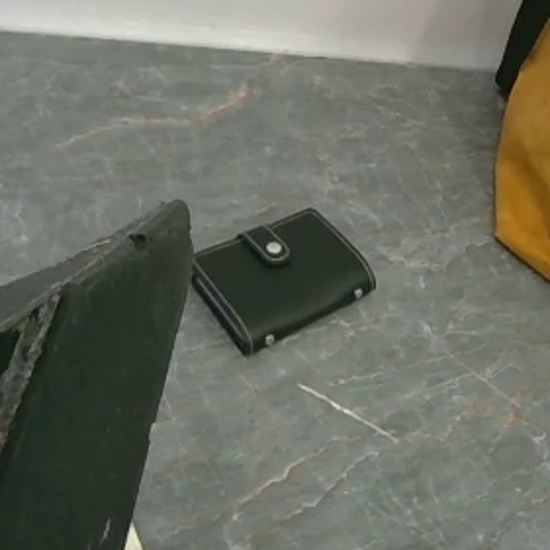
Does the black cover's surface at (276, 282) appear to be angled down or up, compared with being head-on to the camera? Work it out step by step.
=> Normal (right, down, forward): (0.14, -0.64, -0.76)
Result: Up
